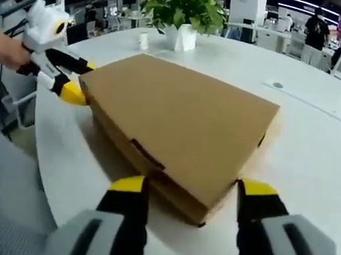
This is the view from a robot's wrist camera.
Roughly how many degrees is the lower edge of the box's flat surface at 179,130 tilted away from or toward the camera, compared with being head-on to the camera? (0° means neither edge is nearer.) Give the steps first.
Normal (right, down, forward): (-0.05, -0.72, -0.69)
Result: toward the camera by 45°
